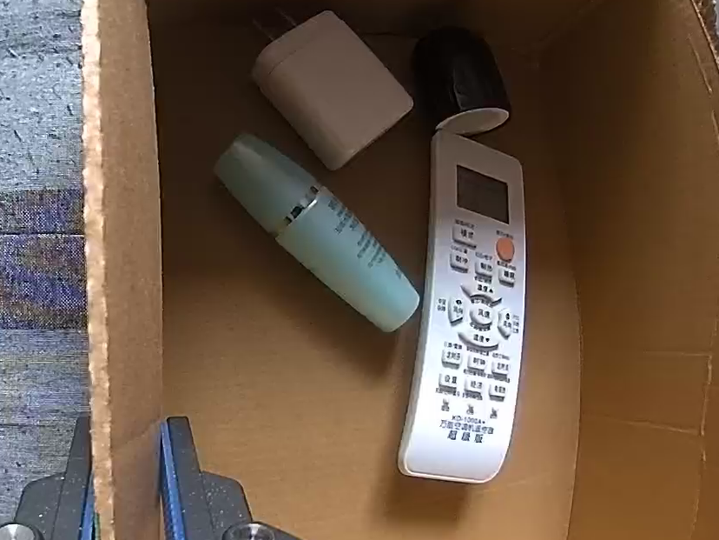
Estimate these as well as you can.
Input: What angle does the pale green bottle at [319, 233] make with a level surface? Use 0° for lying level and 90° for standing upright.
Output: 1°
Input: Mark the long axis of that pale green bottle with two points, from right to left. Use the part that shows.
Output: [407, 321] and [225, 149]
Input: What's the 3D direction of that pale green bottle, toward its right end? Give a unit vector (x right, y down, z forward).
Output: [0.71, 0.68, 0.19]
